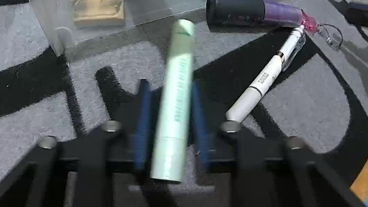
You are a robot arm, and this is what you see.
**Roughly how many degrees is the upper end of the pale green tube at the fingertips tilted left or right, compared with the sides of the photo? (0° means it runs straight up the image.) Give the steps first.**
Ends: upper [183, 19]; lower [165, 180]
Result: 6° right

